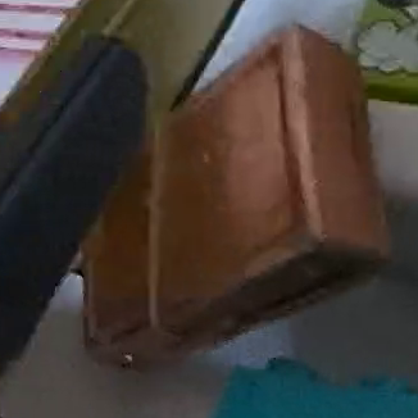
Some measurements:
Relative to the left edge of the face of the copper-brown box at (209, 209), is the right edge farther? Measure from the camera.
No
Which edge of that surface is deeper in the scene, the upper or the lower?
The upper edge
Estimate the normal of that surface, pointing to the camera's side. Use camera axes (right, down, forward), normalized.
[-0.79, -0.23, -0.57]
